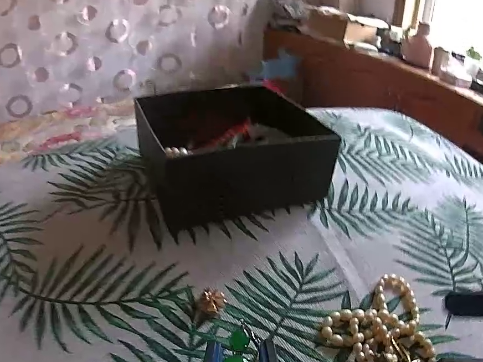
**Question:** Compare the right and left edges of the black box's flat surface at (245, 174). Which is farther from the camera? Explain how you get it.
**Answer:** Normal (right, down, forward): [0.40, 0.51, -0.76]
Result: the right edge

